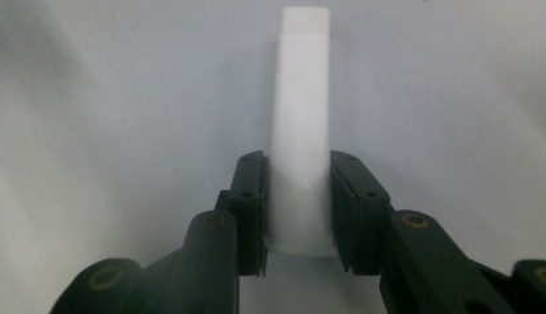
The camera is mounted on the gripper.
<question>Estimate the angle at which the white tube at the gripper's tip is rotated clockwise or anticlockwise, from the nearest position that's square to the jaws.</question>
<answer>clockwise by 4 deg</answer>
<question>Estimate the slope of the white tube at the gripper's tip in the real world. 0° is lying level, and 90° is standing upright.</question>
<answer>2 deg</answer>
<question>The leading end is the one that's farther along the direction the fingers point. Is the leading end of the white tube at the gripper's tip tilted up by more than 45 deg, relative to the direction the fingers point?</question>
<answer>yes</answer>
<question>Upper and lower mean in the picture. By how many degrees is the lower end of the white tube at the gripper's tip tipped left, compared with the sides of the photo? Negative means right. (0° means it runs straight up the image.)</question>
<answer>3</answer>
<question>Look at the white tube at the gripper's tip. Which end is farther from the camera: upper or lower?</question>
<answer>the upper end</answer>
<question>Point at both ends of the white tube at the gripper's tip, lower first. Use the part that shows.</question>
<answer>(295, 254) and (307, 8)</answer>
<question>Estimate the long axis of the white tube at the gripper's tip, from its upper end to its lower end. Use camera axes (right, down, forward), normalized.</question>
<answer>[-0.07, 0.97, -0.22]</answer>
